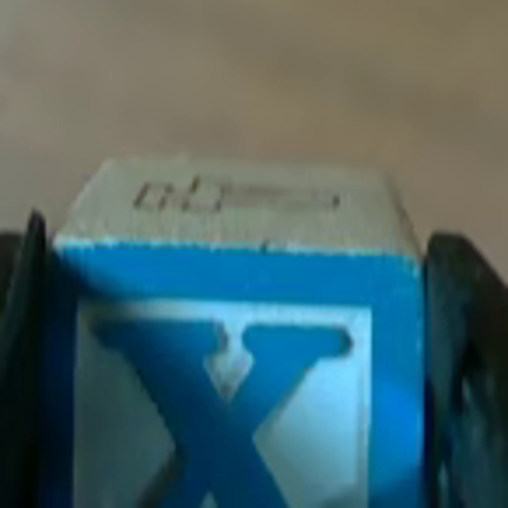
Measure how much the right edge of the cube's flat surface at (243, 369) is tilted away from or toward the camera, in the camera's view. Away by 2°
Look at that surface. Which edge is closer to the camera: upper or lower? Upper
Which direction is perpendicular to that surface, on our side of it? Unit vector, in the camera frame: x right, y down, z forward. [0.05, 0.34, -0.94]
